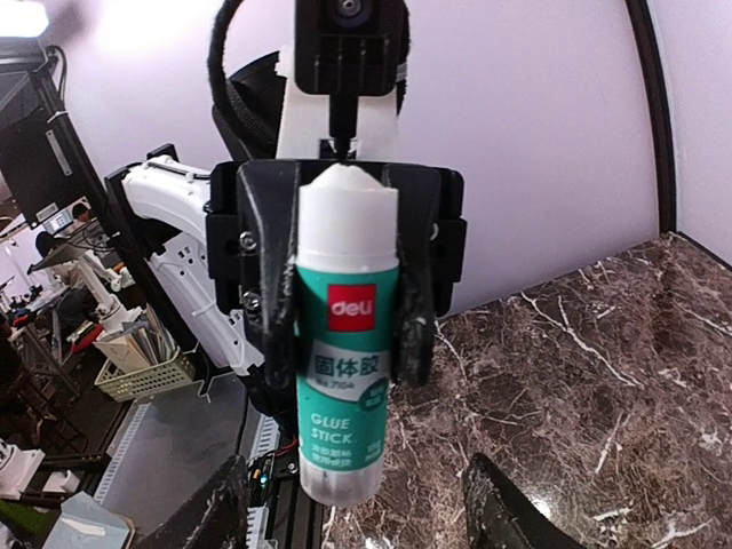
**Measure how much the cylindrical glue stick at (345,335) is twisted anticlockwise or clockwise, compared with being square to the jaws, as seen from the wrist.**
3 degrees clockwise

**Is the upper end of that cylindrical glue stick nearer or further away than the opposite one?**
nearer

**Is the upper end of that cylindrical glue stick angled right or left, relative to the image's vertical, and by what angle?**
2 degrees right

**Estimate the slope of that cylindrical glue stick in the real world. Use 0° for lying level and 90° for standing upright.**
63 degrees

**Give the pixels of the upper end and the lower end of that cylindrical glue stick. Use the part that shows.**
(351,165) and (340,505)

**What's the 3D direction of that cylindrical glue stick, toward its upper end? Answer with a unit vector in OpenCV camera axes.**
x=0.04, y=-0.96, z=-0.26

